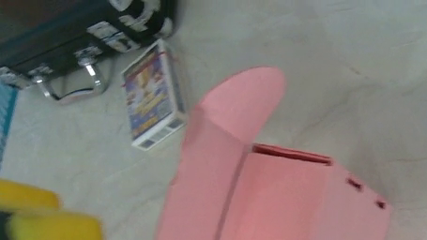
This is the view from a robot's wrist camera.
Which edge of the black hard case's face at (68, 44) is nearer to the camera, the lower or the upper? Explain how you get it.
Normal (right, down, forward): x=-0.21, y=0.85, z=-0.48
Result: Upper.
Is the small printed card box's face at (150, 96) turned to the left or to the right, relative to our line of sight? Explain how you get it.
Normal (right, down, forward): x=-0.65, y=-0.36, z=-0.67
Result: Left.
